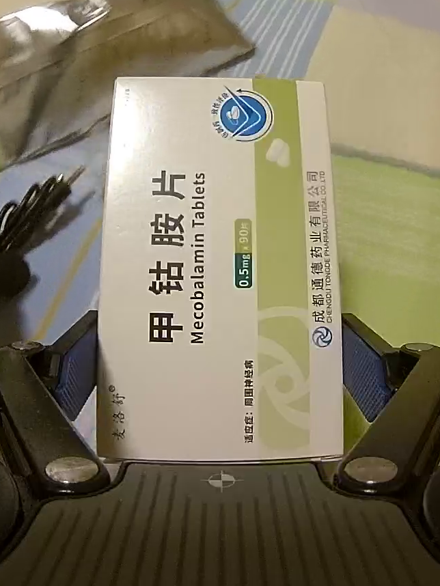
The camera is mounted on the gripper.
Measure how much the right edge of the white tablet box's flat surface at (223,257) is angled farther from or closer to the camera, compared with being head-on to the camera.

Farther by 3 degrees

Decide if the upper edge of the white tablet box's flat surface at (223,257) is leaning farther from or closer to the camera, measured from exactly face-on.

Farther

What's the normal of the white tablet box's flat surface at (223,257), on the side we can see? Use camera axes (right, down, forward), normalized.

(0.04, -0.15, -0.99)

